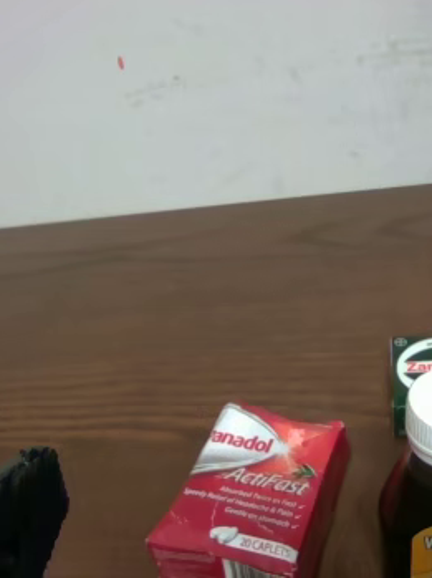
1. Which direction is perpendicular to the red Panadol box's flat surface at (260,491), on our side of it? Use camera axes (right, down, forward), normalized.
x=-0.18, y=-0.83, z=-0.53
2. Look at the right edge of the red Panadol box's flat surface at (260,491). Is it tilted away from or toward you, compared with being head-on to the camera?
toward
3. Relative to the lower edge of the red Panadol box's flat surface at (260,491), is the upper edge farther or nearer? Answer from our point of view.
farther
